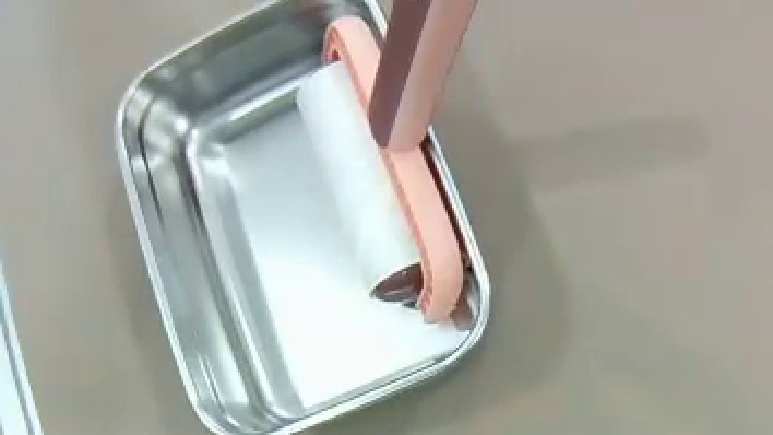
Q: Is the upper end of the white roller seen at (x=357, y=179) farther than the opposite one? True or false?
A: true
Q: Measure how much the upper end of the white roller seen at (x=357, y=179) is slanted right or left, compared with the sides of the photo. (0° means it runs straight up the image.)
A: 22 deg left
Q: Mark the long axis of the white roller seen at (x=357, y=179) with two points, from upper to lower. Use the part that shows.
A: (x=313, y=70) and (x=401, y=289)
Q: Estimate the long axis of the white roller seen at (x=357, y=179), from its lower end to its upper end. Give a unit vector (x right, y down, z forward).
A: x=-0.35, y=-0.87, z=0.34
